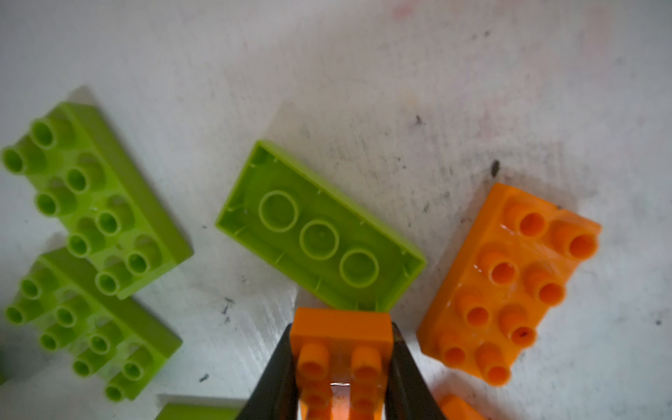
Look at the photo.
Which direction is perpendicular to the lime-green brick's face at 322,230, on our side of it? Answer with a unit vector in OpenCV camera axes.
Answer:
[-0.14, 0.24, -0.96]
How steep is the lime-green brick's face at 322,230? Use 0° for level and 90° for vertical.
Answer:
3°.
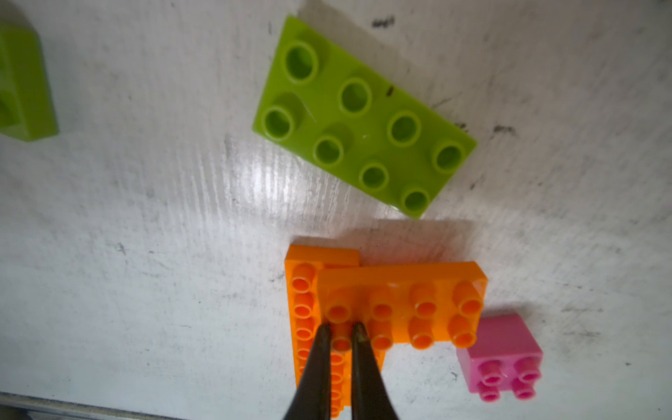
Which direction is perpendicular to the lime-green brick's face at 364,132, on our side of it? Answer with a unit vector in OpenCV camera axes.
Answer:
[-0.06, 0.47, -0.88]
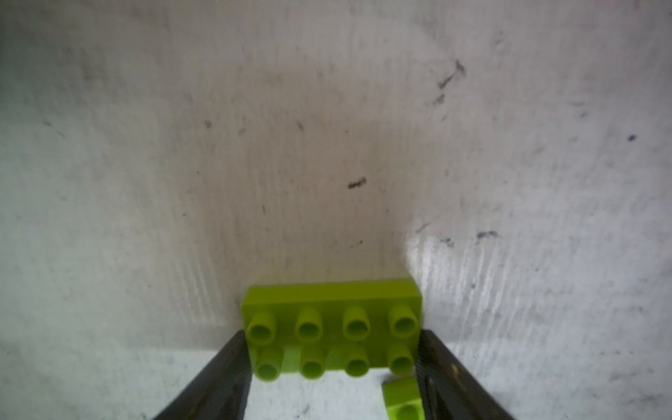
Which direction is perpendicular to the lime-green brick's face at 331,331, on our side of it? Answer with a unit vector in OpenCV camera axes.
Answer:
[0.03, 0.25, -0.97]
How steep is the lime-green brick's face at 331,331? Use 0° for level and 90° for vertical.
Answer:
5°.
